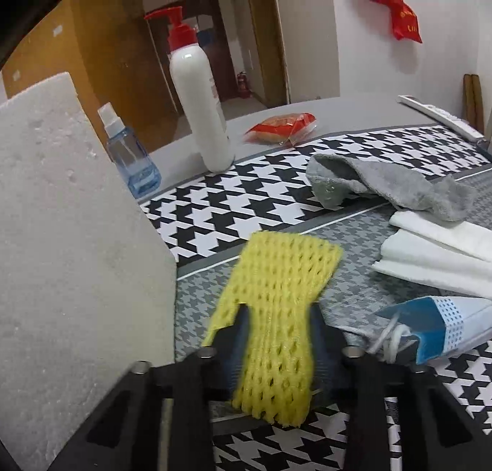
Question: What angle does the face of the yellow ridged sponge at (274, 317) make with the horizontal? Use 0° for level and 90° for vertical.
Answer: 2°

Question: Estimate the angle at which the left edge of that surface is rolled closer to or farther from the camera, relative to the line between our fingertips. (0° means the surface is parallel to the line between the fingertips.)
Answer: 10° farther

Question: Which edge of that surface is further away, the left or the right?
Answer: left

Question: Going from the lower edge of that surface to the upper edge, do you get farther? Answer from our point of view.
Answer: yes

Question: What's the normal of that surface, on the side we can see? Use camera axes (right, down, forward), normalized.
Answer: (-0.27, -0.60, -0.75)

